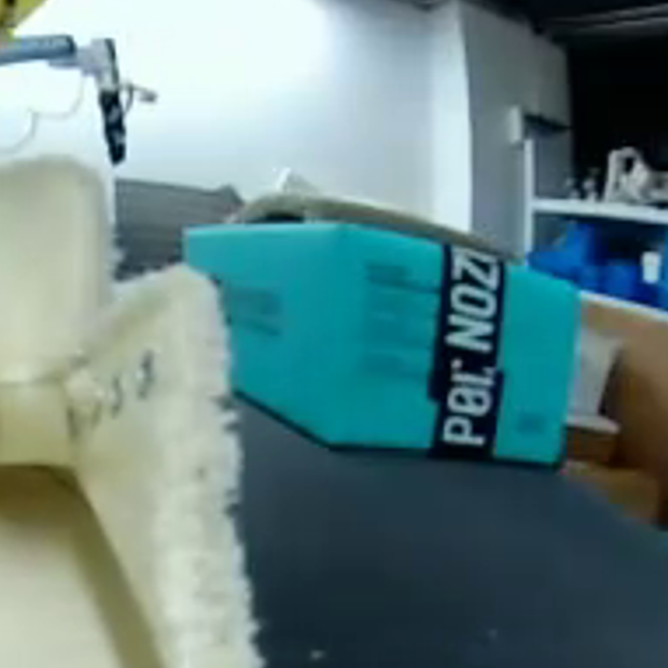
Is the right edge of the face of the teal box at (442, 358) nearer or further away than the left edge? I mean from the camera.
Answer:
Further away
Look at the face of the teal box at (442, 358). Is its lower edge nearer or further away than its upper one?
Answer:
Further away
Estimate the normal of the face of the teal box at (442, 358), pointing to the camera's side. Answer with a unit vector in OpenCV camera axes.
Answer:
(0.46, 0.13, -0.88)
